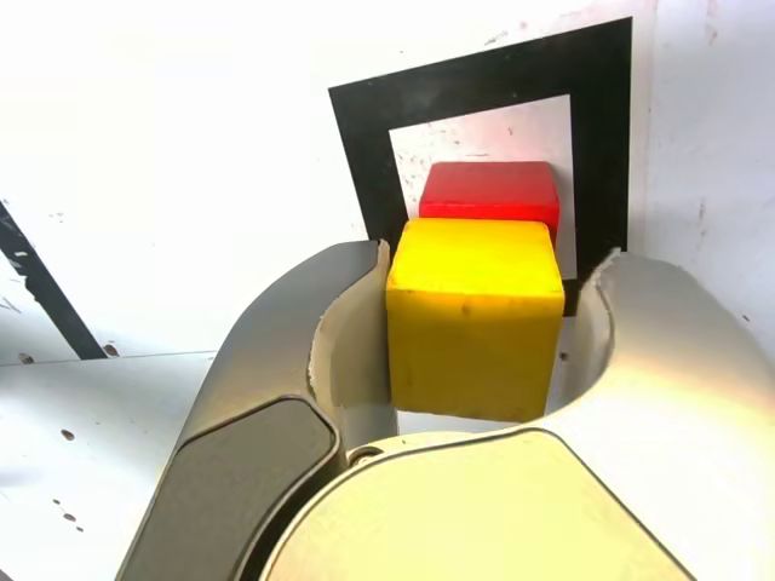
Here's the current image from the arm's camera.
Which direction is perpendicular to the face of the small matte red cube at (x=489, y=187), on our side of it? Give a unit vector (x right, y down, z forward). (-0.08, -0.84, -0.54)
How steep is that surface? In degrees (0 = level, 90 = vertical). 89 degrees
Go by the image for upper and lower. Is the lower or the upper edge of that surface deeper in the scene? upper
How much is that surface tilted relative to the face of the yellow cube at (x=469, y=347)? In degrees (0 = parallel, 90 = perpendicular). 87 degrees
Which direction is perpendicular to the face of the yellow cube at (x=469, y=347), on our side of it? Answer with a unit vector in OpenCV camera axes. (-0.16, 0.50, -0.85)
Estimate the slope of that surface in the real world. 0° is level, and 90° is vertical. 2 degrees
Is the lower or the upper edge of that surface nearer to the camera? upper
